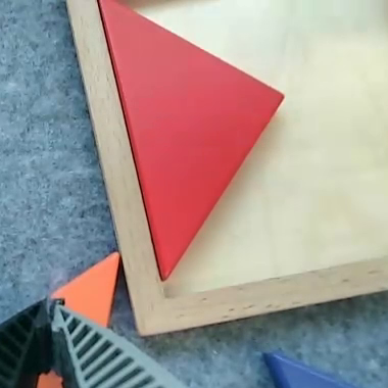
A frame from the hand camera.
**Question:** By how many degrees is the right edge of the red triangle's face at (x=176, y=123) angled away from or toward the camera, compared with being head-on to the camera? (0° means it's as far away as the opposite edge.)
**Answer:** 8 degrees away

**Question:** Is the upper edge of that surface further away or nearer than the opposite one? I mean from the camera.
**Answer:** further away

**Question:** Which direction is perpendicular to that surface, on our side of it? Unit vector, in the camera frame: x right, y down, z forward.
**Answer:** [0.18, -0.29, -0.94]

